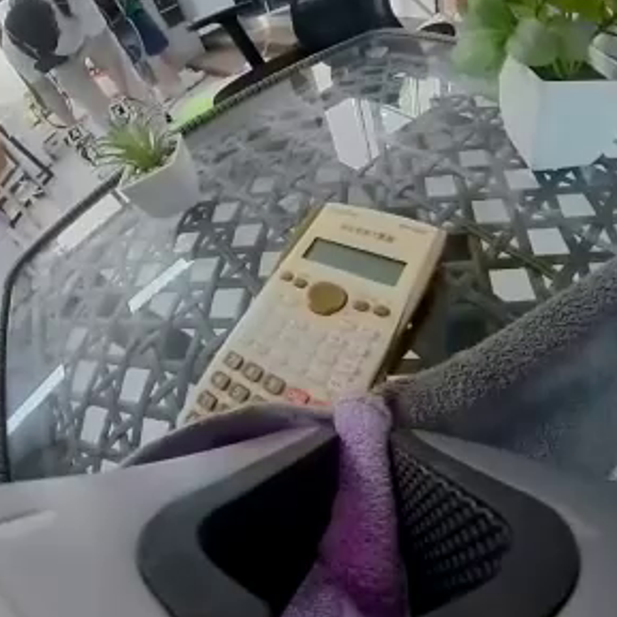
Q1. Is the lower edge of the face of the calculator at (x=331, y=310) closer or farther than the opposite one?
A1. closer

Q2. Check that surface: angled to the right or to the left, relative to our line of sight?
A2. left

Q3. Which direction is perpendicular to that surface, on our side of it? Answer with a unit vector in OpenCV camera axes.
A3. (-0.32, -0.44, -0.84)

